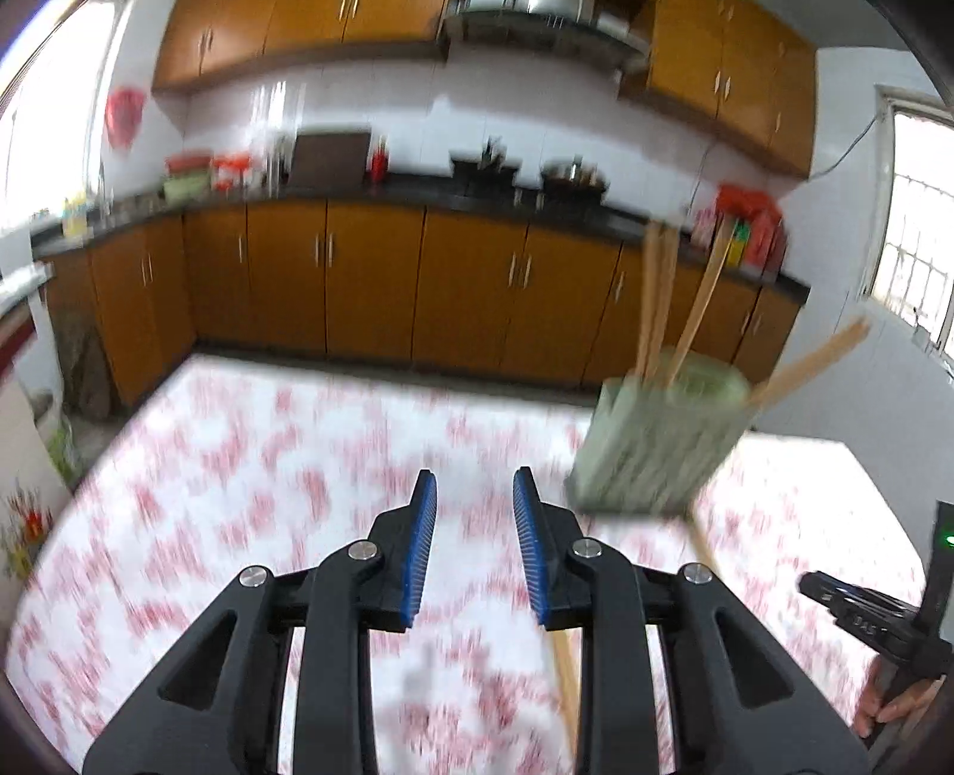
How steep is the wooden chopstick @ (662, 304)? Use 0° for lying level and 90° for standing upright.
59°
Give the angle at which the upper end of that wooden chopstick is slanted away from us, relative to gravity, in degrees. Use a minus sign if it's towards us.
-30
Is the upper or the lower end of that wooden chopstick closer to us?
upper
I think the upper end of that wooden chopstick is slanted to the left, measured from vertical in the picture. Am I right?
no
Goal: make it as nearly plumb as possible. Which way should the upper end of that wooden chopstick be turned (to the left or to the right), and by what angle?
turn it 10° right
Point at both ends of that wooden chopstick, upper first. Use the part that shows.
(671, 227) and (648, 380)
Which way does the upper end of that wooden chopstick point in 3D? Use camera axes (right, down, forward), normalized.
[-0.24, -0.57, -0.79]
